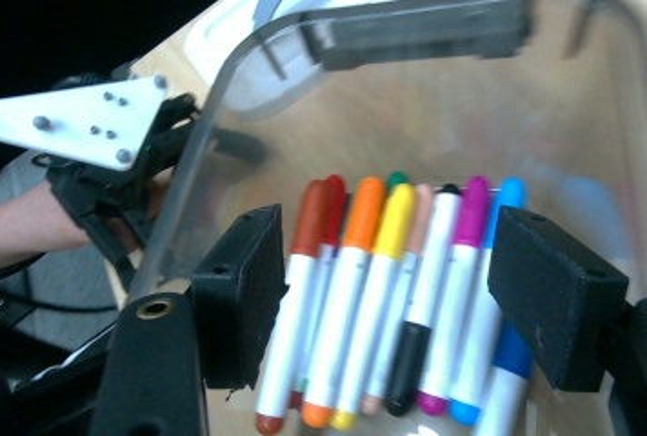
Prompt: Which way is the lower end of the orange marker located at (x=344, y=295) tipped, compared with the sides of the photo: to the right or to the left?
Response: To the left.

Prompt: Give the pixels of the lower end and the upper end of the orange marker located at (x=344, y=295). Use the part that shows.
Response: (x=311, y=426) and (x=373, y=177)

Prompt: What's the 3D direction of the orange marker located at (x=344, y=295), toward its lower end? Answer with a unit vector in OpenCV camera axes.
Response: x=-0.26, y=0.94, z=-0.23

